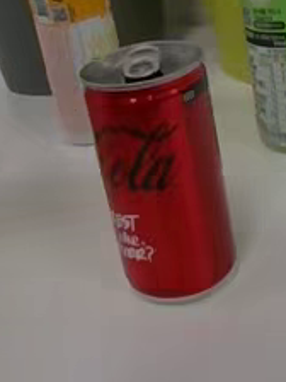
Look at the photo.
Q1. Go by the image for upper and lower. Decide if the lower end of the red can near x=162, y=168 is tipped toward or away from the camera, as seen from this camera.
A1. away from the camera

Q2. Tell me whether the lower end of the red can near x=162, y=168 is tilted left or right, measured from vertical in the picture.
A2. right

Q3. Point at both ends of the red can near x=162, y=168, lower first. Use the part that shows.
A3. x=189, y=298 and x=136, y=45

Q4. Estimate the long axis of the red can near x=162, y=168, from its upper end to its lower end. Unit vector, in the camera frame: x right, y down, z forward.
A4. [0.20, 0.86, 0.47]

